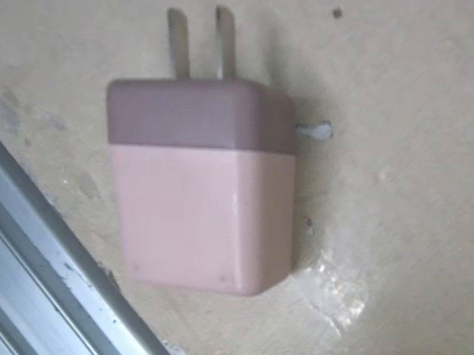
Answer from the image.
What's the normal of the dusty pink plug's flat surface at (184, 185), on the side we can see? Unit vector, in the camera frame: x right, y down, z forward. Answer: [-0.46, 0.02, -0.89]
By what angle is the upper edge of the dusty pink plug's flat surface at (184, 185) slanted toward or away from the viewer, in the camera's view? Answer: Toward the viewer by 3°
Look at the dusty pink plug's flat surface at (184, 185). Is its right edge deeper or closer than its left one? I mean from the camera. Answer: Closer
